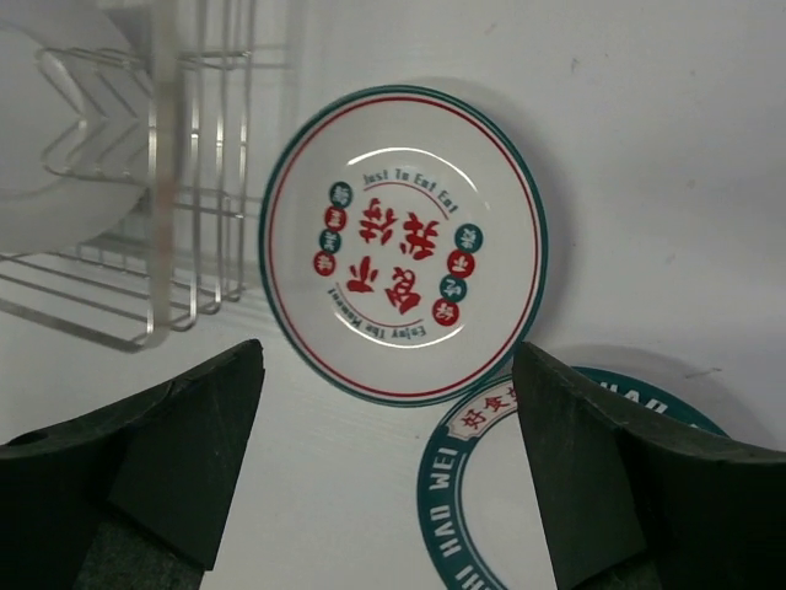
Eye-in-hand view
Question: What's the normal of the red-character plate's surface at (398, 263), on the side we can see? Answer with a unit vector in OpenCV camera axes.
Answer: (-0.43, 0.15, -0.89)

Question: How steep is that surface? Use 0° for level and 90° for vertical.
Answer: 0°

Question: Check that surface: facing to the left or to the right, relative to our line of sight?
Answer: to the left

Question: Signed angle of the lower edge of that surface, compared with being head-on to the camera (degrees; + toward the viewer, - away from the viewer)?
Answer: -6

